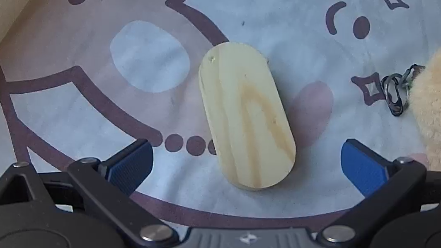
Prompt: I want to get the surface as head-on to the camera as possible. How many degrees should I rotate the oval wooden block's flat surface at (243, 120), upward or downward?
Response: turn it 16° down

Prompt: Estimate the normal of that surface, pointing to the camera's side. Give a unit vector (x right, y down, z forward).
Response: x=0.00, y=-0.27, z=-0.96

